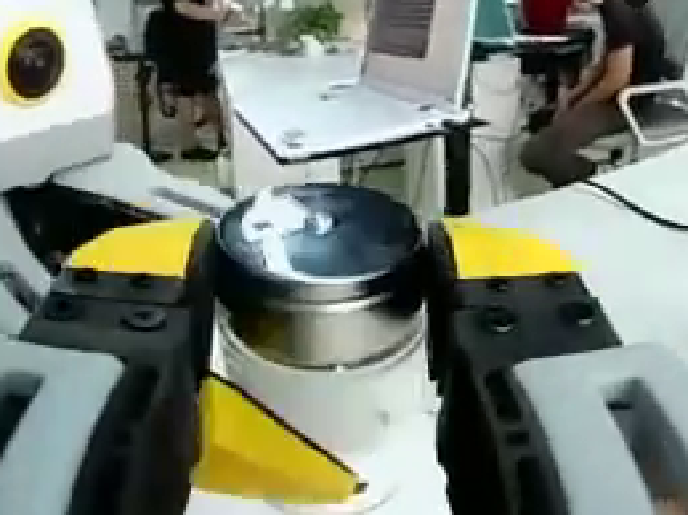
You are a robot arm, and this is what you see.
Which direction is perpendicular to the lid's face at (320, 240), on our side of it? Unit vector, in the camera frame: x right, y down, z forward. x=0.01, y=-0.78, z=-0.63
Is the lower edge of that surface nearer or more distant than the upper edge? Nearer
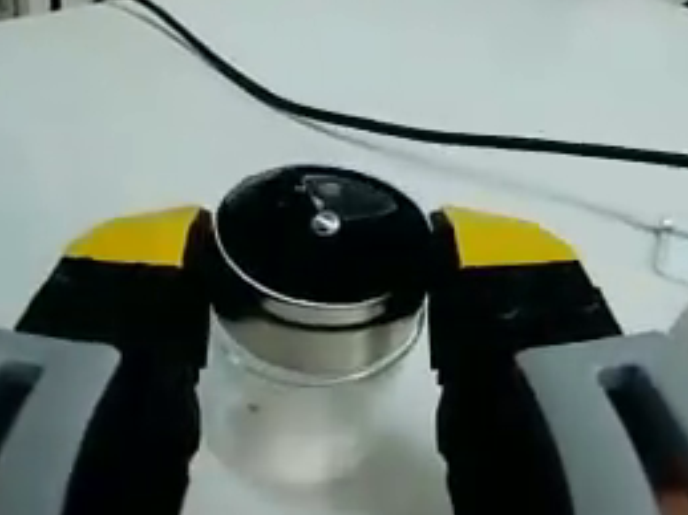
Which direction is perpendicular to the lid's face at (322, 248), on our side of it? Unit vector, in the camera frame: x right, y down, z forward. x=0.08, y=-0.64, z=-0.77
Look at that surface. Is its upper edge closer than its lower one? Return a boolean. False
